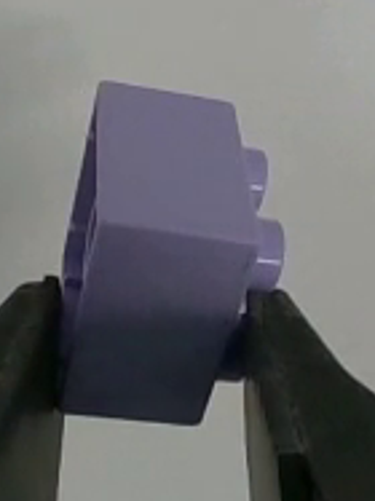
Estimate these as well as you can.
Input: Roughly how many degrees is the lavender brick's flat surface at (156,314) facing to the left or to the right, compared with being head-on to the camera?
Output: to the right by 3 deg
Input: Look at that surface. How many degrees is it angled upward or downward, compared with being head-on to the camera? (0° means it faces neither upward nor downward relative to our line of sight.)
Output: downward by 43 deg
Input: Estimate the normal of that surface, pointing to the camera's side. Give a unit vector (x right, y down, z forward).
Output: (0.06, 0.64, -0.77)
